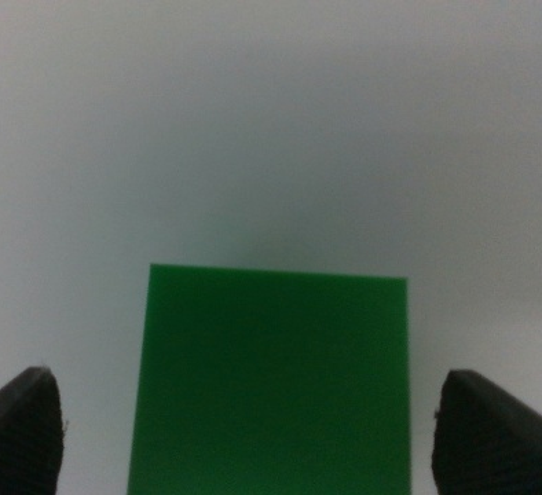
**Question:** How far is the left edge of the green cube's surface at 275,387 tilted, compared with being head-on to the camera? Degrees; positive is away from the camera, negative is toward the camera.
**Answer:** -5

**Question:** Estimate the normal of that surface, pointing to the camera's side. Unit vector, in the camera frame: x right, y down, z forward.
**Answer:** (0.07, -0.33, -0.94)

